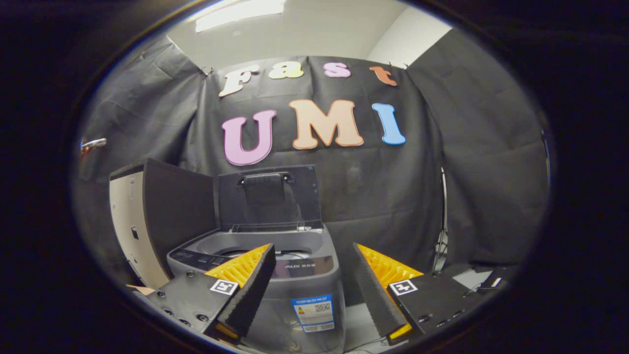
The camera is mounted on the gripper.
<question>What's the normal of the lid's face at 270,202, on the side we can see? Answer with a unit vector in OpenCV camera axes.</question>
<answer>x=-0.01, y=-0.18, z=-0.98</answer>
